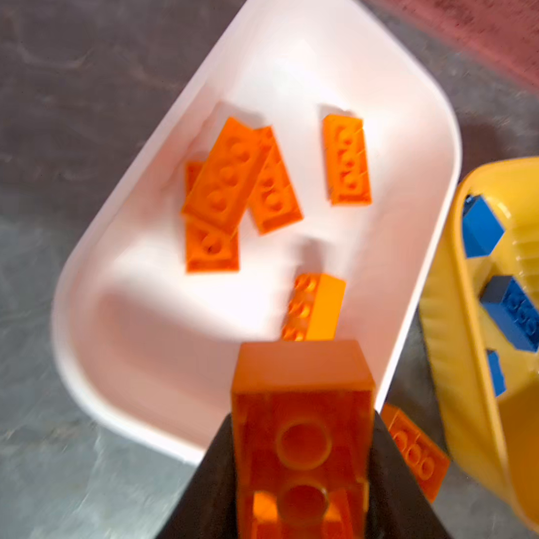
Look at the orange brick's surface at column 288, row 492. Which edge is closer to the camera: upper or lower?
Upper
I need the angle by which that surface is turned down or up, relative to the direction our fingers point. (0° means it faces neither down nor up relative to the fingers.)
Up by 20°
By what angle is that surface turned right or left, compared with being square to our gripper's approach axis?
Right by 3°
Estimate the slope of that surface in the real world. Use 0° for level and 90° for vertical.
25°
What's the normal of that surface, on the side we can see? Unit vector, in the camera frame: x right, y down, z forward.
(-0.03, 0.19, -0.98)
